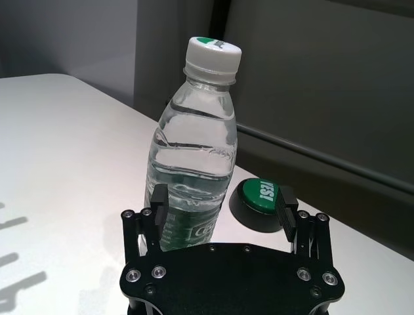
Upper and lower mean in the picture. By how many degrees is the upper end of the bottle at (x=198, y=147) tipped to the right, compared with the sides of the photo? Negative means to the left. 7
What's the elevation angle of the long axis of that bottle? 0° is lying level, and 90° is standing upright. 79°
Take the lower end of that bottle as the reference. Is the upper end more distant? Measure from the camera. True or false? false
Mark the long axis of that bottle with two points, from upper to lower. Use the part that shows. (x=211, y=38) and (x=185, y=253)
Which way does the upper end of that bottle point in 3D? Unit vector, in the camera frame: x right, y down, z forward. [0.13, -0.92, -0.37]
